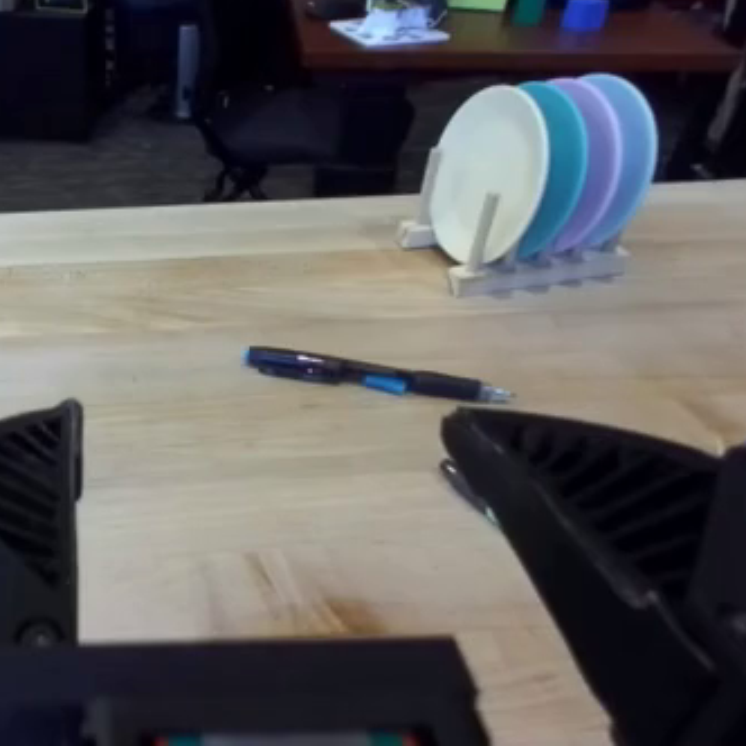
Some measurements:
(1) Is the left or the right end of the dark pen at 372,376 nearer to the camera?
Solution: left
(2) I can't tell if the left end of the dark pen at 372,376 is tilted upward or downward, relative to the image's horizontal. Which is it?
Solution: up
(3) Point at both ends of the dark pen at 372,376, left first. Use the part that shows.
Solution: 246,358 and 513,396
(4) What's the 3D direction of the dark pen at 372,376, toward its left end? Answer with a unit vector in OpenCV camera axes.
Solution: x=-0.98, y=-0.15, z=-0.14
